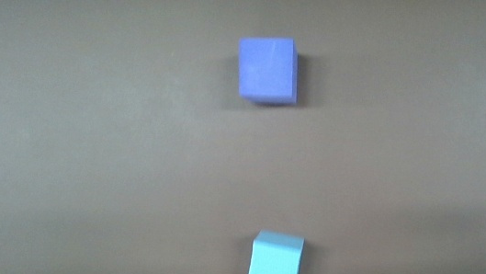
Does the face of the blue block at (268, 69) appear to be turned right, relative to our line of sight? No.
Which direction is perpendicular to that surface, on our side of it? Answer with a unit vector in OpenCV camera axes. [-0.23, -0.04, -0.97]
